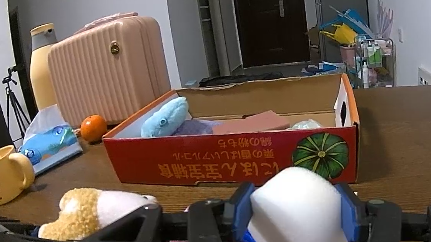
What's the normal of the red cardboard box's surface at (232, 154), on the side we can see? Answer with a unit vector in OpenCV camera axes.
x=-0.34, y=0.43, z=-0.84
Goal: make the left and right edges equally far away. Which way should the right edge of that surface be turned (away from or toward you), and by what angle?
turn it away from me by 19 deg
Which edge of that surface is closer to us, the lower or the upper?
the upper edge
